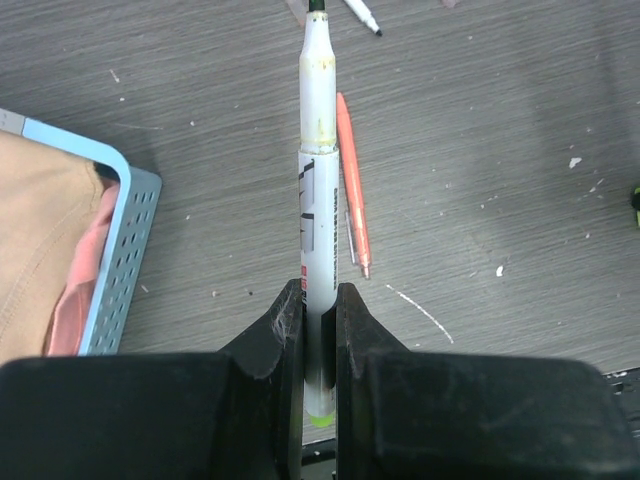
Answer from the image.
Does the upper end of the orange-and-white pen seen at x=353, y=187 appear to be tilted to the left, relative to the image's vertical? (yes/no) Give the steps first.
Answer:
Ends: upper x=340, y=92; lower x=366, y=278
Result: yes
